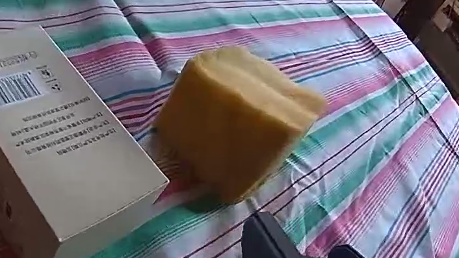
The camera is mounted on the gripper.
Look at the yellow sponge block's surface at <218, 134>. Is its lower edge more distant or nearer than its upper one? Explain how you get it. Normal (right, down, forward): [-0.43, 0.30, -0.85]
Result: more distant
